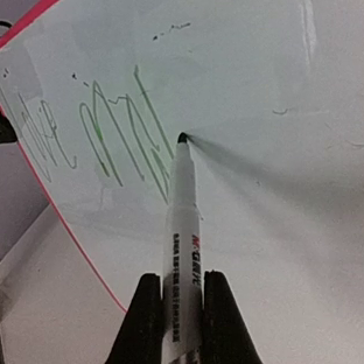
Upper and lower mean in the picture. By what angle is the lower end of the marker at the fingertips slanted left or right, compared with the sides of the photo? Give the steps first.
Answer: Ends: lower (182, 363); upper (183, 133)
Result: 0°
